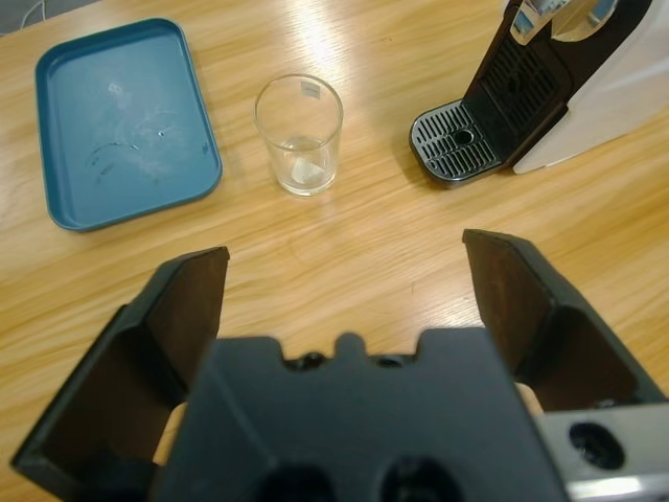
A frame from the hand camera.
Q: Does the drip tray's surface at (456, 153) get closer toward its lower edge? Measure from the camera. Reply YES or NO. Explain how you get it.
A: Normal (right, down, forward): x=-0.01, y=-0.25, z=-0.97
Result: YES
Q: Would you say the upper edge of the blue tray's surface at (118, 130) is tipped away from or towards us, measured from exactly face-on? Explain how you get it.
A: Normal (right, down, forward): x=0.02, y=-0.28, z=-0.96
Result: Away from us
